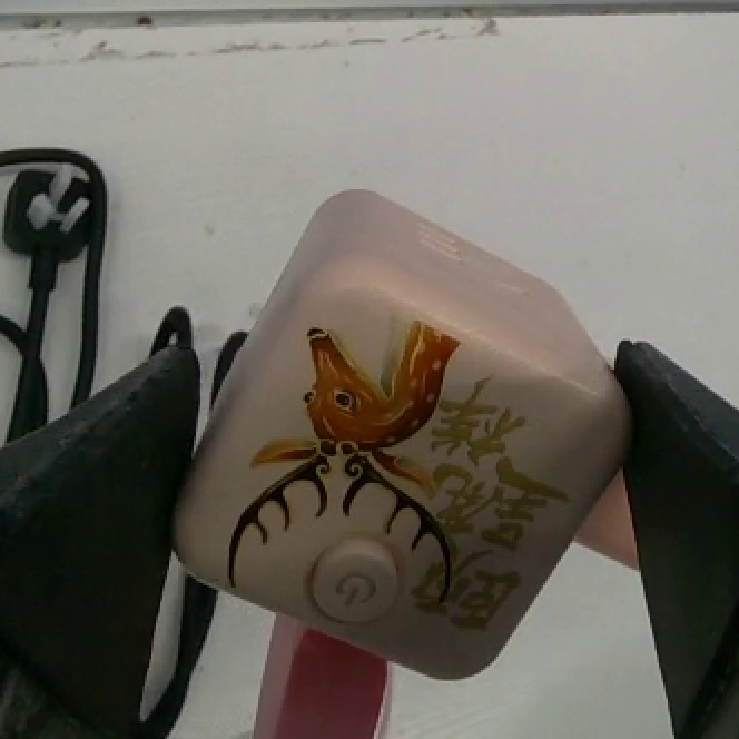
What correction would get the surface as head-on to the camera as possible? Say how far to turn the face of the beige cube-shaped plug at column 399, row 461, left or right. Turn it 3 deg left.
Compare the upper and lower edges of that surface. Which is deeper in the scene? Lower.
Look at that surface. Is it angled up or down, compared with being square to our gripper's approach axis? Up.
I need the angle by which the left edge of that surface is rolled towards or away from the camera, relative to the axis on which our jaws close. 6 deg towards.
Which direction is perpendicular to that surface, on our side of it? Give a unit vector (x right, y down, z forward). x=0.02, y=0.30, z=-0.95
